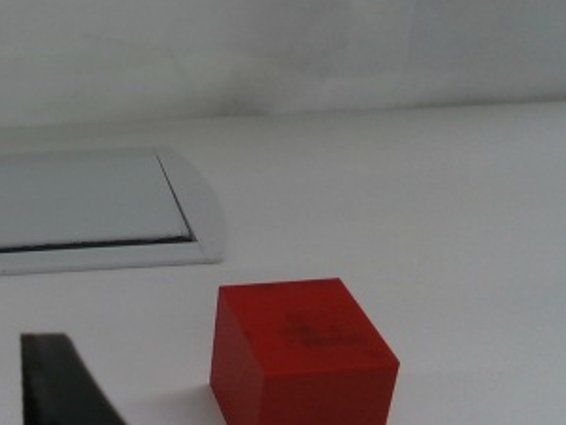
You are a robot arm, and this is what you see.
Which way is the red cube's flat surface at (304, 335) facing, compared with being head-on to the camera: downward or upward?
upward
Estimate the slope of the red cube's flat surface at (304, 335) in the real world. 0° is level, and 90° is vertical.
2 degrees
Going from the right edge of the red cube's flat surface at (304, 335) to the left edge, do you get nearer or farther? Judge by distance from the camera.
nearer
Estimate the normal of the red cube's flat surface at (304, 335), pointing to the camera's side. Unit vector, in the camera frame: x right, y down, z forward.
x=0.09, y=-0.85, z=-0.51
